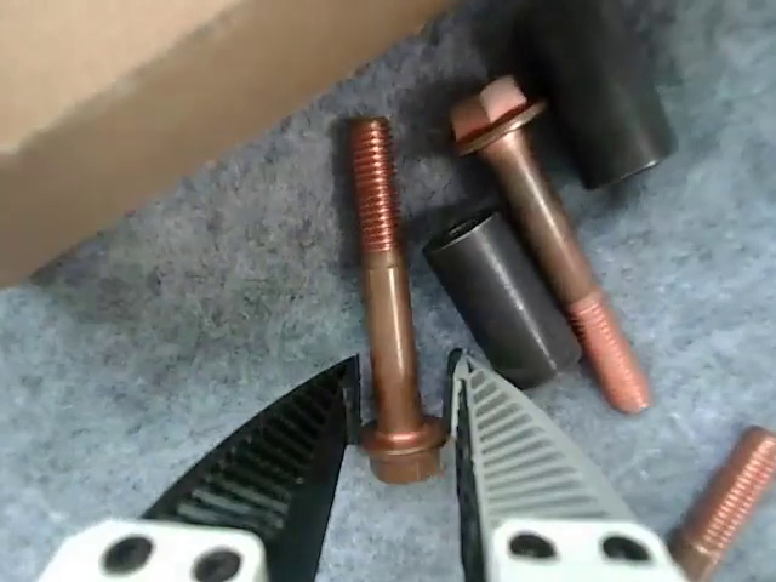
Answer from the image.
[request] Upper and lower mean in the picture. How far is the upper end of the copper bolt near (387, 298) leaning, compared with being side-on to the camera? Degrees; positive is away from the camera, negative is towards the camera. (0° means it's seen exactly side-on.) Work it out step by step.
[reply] Ends: upper (366, 116); lower (407, 483)
Axis, lower to upper (right, down, forward): [-0.11, -0.99, -0.09]
Result: -7
